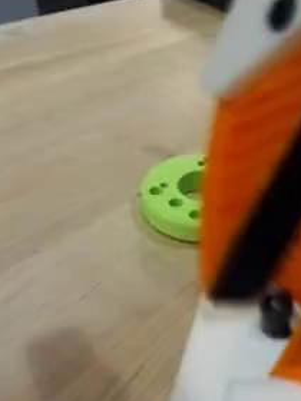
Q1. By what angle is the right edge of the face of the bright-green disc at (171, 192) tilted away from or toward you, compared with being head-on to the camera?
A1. Toward by 1°.

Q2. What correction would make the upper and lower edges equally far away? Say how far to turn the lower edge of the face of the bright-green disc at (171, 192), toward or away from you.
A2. Turn it away from me by 51°.

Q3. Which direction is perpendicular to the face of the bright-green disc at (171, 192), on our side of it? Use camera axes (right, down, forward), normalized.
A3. (-0.04, -0.77, -0.64)

